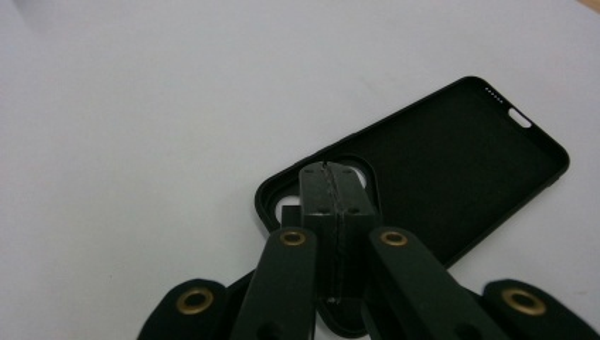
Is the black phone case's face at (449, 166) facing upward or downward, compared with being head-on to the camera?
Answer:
Upward.
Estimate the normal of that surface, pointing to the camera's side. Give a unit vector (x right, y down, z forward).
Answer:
(0.06, -0.48, -0.88)
